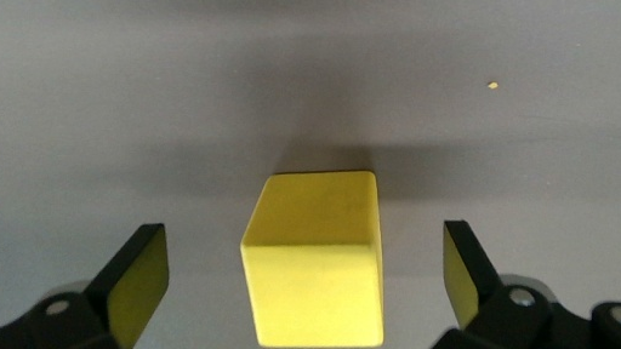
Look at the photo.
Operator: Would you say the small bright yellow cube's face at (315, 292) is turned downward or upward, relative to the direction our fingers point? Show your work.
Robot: Normal (right, down, forward): [-0.15, 0.48, -0.87]
Fingers: [0.04, -0.35, 0.94]
Result: down
